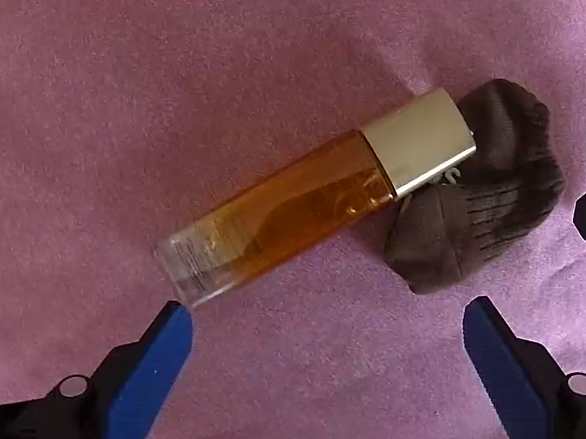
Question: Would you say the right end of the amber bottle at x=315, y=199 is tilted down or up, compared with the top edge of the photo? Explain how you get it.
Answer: Ends: right x=462, y=116; left x=168, y=283
Result: up

